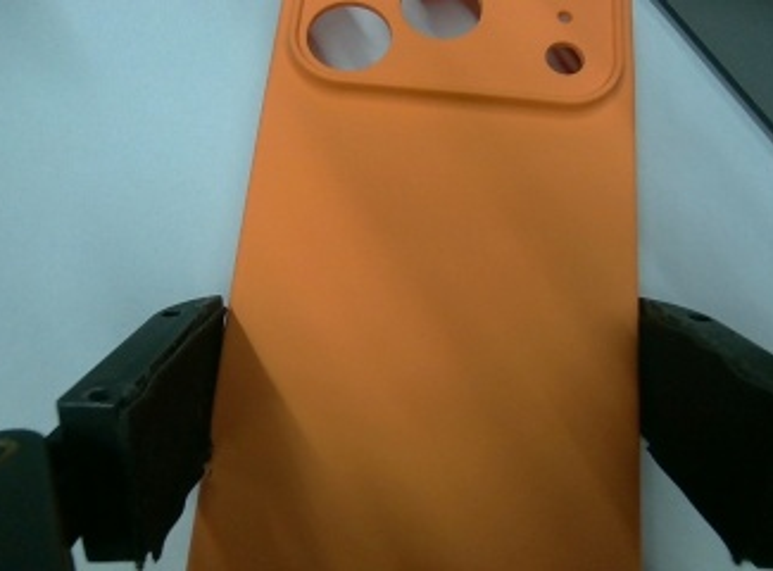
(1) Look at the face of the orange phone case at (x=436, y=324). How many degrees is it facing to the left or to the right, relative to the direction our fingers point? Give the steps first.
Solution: Normal (right, down, forward): x=0.00, y=-0.19, z=-0.98
Fingers: x=-0.03, y=-0.31, z=0.95
Result: 2° to the left
